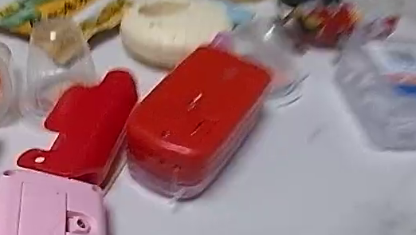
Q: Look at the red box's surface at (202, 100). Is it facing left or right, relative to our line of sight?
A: Right
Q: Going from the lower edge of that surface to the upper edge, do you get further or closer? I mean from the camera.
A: Further
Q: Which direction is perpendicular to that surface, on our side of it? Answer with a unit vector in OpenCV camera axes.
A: (0.18, -0.71, -0.68)
